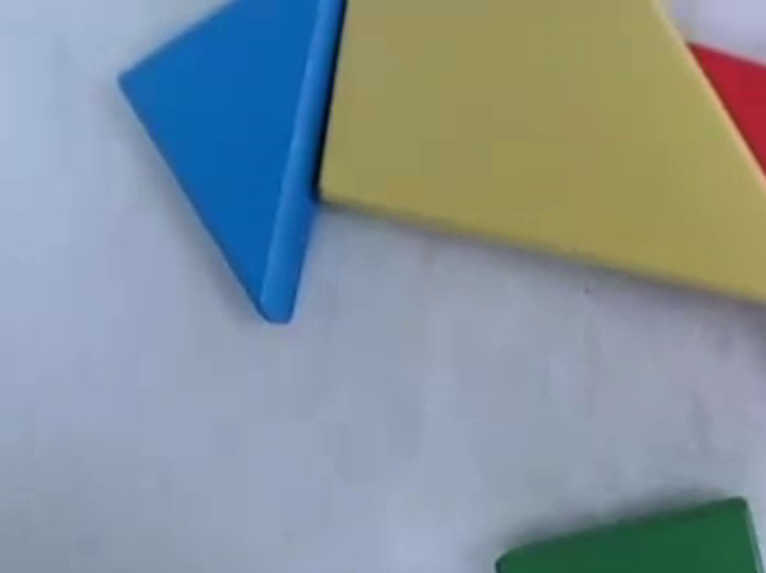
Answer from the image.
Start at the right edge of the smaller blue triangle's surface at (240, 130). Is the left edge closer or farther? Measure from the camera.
Farther
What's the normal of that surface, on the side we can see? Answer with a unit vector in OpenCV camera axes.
[-0.35, -0.05, -0.94]
